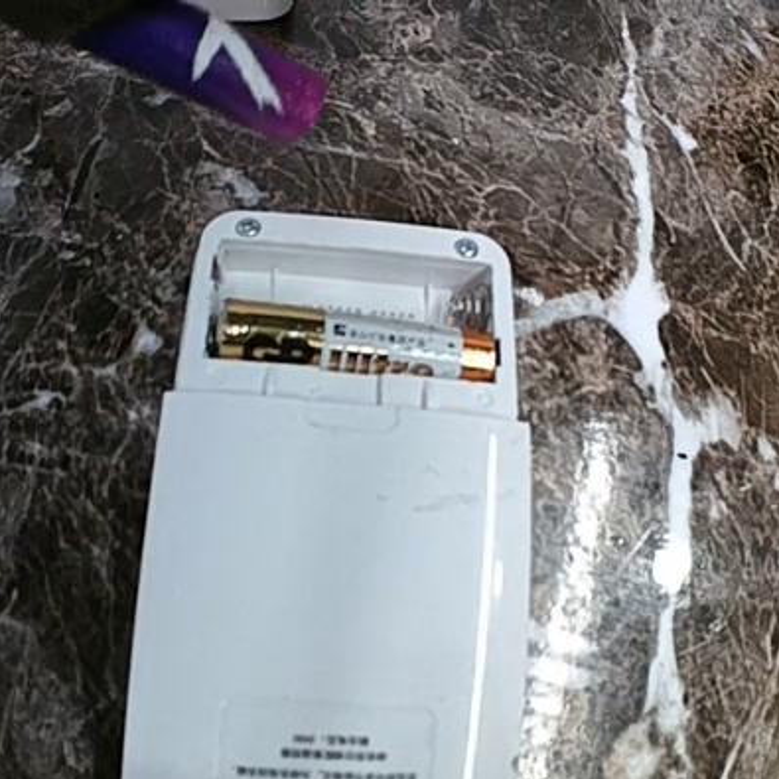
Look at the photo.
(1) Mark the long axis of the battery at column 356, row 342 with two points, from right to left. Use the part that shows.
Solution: column 498, row 362 and column 214, row 326
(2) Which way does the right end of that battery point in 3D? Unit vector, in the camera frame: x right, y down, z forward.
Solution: (0.99, 0.13, 0.09)
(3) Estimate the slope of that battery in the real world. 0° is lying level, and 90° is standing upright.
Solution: 1 deg
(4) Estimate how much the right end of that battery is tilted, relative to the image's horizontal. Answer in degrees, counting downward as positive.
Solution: 7
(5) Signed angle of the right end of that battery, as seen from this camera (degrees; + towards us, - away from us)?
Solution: -2
